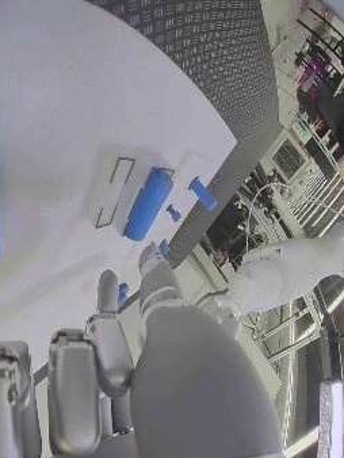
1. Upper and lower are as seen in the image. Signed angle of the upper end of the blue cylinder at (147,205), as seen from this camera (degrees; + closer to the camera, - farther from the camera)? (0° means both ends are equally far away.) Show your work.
Ends: upper (166,172); lower (129,238)
Axis, lower to upper (right, down, forward): (0.58, -0.67, -0.47)
Result: 29
